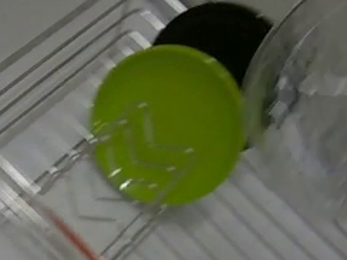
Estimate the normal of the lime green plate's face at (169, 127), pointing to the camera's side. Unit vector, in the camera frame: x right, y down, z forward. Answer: x=-0.31, y=0.17, z=-0.94
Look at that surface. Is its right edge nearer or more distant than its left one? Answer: nearer
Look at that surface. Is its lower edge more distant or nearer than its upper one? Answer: more distant
